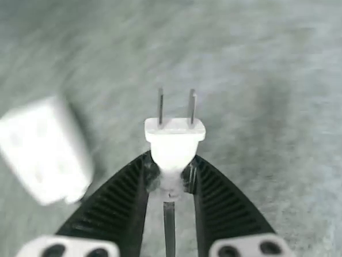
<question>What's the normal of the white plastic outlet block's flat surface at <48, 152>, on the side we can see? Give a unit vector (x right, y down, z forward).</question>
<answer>(0.24, 0.35, -0.91)</answer>
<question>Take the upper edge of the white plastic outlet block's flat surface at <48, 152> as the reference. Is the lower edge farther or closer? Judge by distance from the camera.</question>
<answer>farther</answer>
